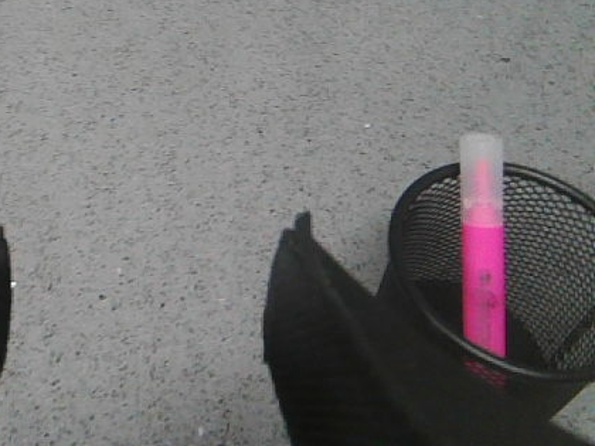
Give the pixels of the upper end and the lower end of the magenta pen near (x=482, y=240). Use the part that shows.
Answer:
(x=481, y=133) and (x=483, y=353)
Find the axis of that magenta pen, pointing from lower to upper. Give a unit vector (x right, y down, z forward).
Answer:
(0.01, -0.98, -0.22)
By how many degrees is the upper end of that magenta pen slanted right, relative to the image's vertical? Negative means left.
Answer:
0
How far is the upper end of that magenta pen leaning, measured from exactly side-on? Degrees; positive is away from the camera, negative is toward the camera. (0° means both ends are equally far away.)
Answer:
-13
